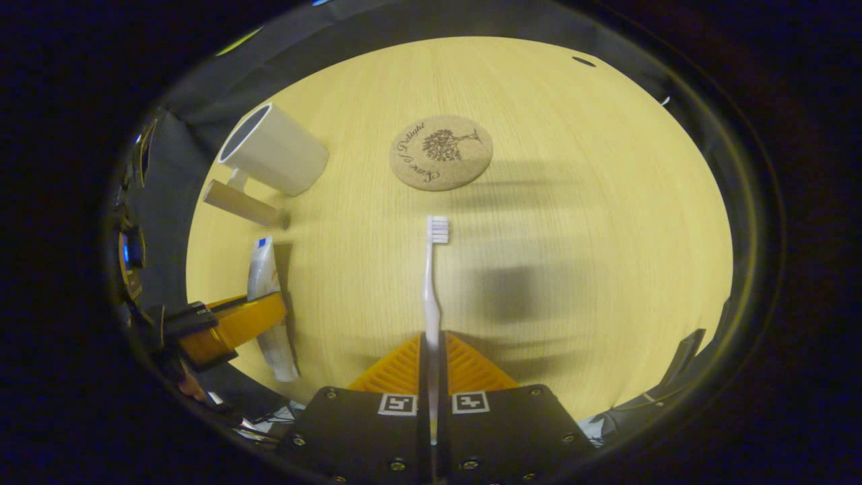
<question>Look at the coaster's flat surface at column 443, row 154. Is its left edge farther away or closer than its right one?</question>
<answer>farther away</answer>
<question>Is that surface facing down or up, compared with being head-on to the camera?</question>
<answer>up</answer>
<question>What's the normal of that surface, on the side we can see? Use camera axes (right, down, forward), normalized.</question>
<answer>[-0.19, -0.21, -0.96]</answer>
